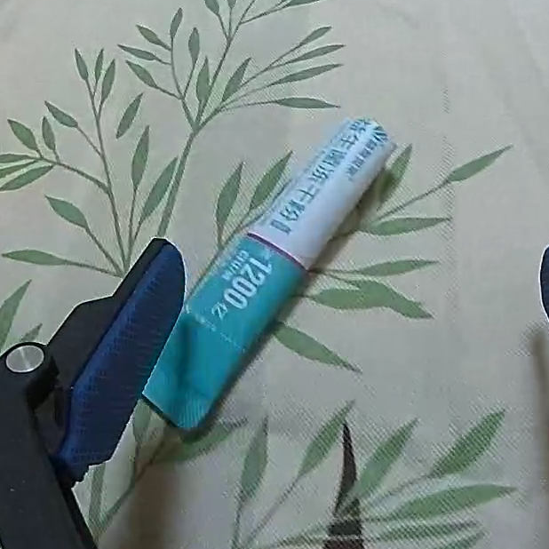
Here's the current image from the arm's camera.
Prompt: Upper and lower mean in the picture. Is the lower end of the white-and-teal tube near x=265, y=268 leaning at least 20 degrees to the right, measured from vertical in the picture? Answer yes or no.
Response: No

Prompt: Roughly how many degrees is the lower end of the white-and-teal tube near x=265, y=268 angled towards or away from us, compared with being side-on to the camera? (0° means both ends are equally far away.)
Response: Towards by 9 degrees

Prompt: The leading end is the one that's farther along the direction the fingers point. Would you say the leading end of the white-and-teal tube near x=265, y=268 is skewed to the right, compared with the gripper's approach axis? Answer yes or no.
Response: Yes

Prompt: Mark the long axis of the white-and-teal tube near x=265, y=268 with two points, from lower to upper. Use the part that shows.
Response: x=155, y=410 and x=375, y=122

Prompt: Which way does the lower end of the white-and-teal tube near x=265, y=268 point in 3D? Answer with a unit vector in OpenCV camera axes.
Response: x=-0.59, y=0.79, z=-0.14

